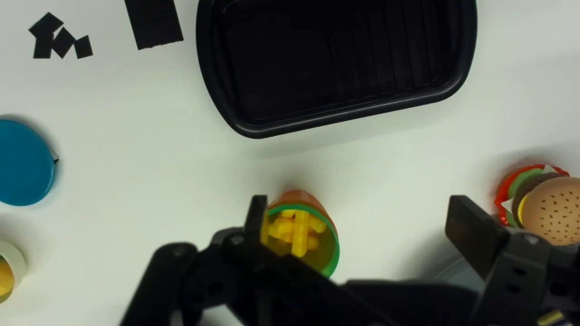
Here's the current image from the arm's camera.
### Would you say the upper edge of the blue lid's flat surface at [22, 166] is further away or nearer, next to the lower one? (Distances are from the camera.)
nearer

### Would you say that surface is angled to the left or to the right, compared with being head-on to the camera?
left

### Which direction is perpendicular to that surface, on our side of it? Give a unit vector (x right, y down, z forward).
[-0.08, 0.22, -0.97]

